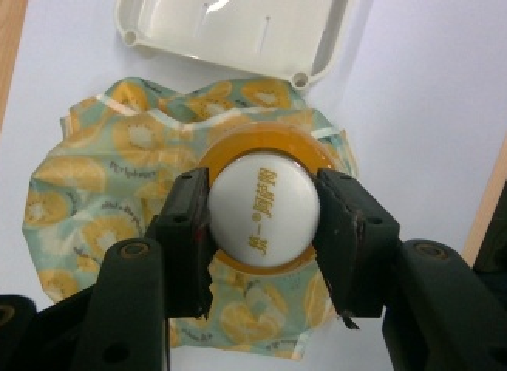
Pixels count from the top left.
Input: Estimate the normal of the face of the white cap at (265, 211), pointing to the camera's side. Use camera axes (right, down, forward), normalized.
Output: x=-0.07, y=0.09, z=-0.99
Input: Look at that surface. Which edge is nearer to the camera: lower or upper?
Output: The upper edge
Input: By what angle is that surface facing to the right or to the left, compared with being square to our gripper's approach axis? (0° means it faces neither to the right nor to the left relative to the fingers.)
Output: 8° to the left
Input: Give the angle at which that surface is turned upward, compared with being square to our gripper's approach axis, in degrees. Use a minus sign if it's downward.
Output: 12
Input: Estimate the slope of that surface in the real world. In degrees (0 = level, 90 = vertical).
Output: 4°
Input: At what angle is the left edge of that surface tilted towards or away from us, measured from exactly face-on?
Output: 2° away from us
